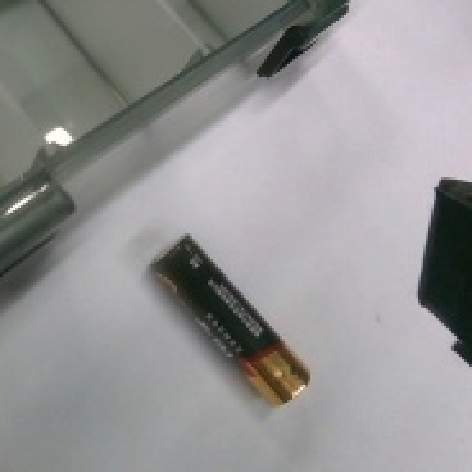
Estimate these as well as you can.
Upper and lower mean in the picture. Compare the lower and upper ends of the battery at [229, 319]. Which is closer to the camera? Upper
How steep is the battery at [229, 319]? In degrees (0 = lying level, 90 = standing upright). 1 degree
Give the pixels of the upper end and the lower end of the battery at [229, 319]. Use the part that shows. [167, 251] and [297, 394]
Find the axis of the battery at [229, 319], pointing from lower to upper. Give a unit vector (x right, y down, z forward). [-0.66, -0.73, -0.17]
